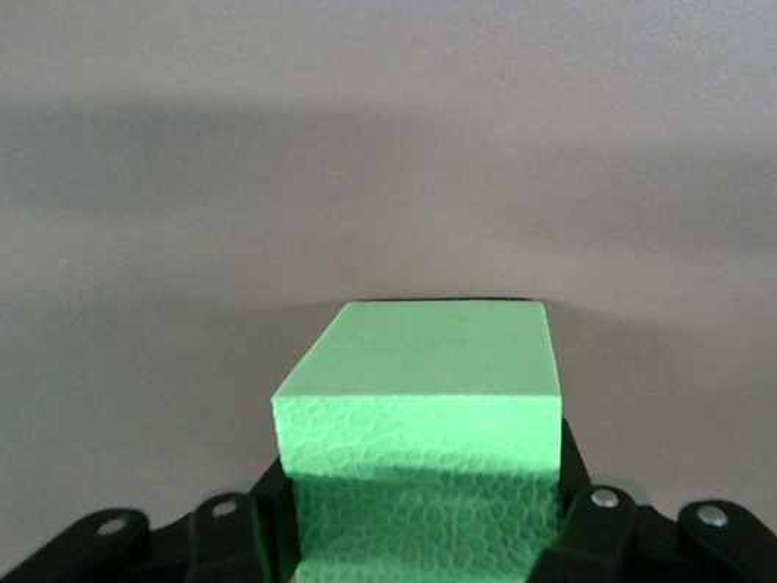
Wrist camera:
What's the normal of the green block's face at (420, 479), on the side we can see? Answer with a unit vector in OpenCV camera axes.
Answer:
[-0.19, 0.28, -0.94]
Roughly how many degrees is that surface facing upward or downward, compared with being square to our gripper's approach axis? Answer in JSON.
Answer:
{"direction": "down", "degrees": 4}
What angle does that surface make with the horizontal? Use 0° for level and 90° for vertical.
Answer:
10 degrees.
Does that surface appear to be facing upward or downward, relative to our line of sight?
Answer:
Down.
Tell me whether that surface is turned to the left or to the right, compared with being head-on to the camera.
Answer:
Left.
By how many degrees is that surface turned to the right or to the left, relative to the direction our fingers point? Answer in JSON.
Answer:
{"direction": "left", "degrees": 3}
